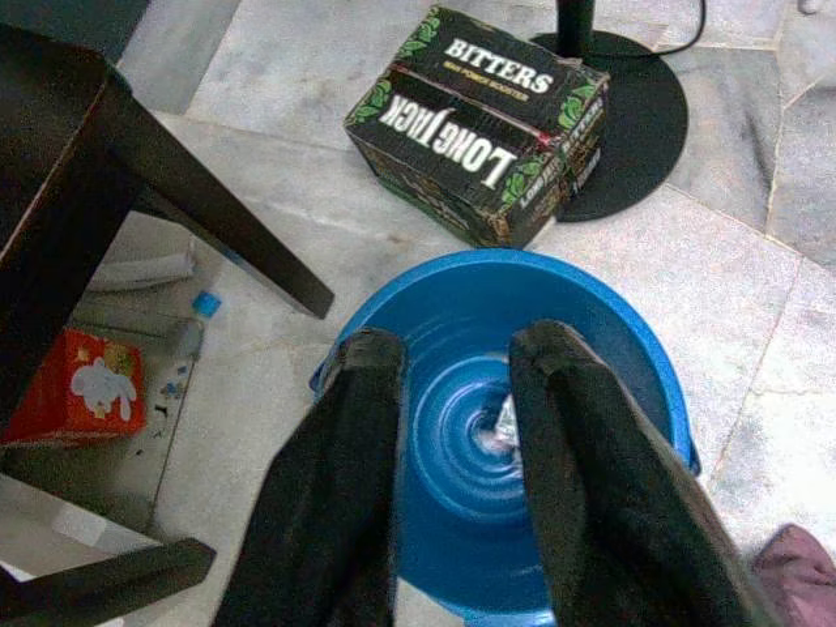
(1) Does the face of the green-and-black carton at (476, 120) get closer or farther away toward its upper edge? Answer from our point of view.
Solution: Farther away
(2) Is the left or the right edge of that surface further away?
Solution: Left
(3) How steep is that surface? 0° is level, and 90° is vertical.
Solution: 8°
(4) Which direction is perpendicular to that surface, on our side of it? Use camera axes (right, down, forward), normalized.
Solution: (-0.28, -0.21, -0.94)
